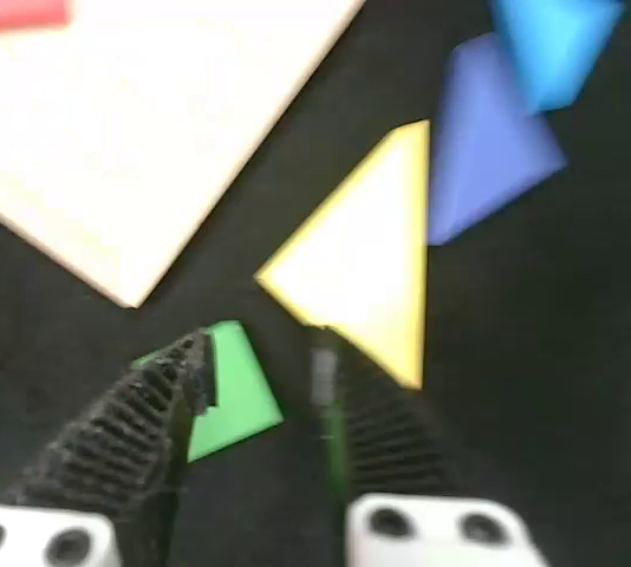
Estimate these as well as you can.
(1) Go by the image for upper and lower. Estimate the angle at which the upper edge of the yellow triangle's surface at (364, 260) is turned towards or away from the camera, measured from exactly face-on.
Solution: 6 deg towards the camera
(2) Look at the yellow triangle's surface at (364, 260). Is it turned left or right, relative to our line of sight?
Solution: right
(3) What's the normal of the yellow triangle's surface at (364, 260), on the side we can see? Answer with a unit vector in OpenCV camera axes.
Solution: x=0.26, y=0.14, z=-0.95
